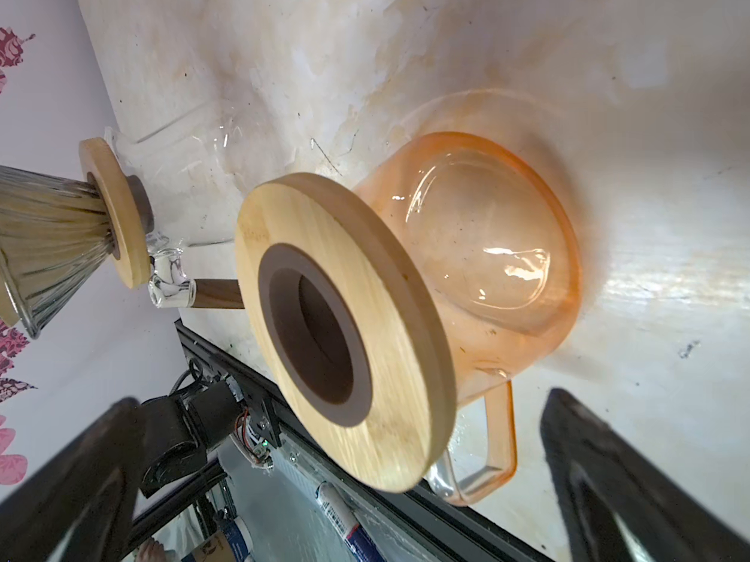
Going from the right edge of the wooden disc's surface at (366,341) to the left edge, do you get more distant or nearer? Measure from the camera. more distant
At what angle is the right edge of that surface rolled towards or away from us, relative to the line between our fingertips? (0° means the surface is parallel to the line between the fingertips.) towards by 49 degrees
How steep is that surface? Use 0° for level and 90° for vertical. 0 degrees
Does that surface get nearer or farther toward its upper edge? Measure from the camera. nearer
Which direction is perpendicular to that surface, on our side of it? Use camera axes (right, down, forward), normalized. (-0.70, 0.41, -0.58)
